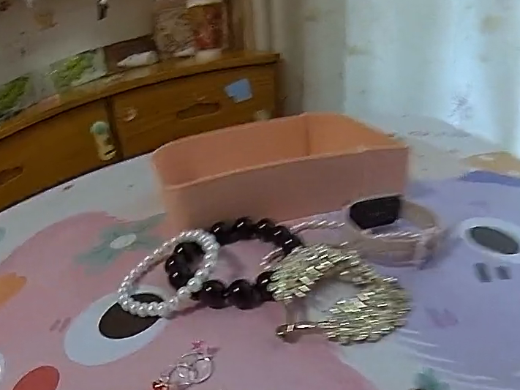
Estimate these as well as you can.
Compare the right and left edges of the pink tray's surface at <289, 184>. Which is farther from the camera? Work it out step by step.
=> Normal (right, down, forward): x=0.28, y=0.36, z=-0.89
Result: the right edge
